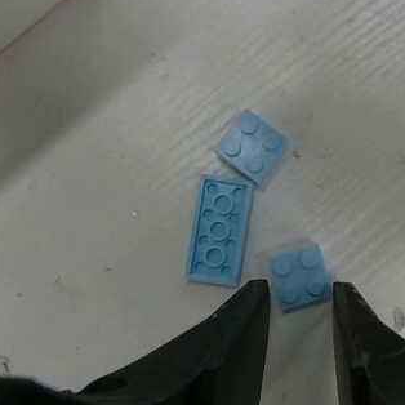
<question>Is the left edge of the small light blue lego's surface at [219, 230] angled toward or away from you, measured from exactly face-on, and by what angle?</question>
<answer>10° away.</answer>
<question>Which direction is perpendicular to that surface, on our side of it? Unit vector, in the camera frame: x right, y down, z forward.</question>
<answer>(-0.21, -0.11, -0.97)</answer>
